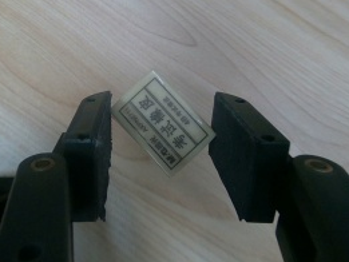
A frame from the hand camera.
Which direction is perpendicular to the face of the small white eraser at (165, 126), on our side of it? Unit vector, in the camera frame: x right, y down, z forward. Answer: (0.00, 0.22, -0.98)
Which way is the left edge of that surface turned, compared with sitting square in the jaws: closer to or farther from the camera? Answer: farther
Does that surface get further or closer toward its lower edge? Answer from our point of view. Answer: further
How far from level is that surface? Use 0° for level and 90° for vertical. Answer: 18 deg
